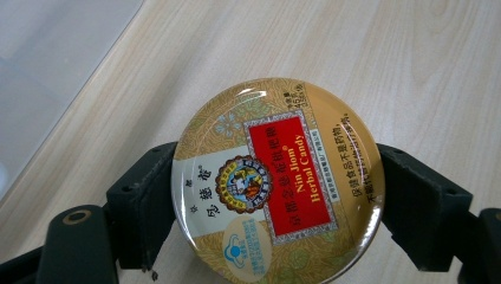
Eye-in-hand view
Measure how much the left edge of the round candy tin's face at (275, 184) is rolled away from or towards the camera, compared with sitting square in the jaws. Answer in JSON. {"direction": "none", "degrees": 0}
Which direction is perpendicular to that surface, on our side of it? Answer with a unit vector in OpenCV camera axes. (0.01, -0.17, -0.98)
